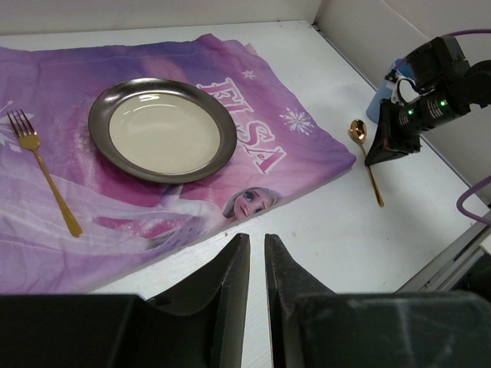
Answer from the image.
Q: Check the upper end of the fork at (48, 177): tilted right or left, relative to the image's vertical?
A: Left
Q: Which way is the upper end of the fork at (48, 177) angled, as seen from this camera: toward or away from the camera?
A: Away
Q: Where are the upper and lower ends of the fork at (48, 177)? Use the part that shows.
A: (13, 111) and (78, 236)
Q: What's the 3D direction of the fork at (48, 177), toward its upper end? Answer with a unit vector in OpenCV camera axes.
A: x=-0.56, y=-0.75, z=0.36
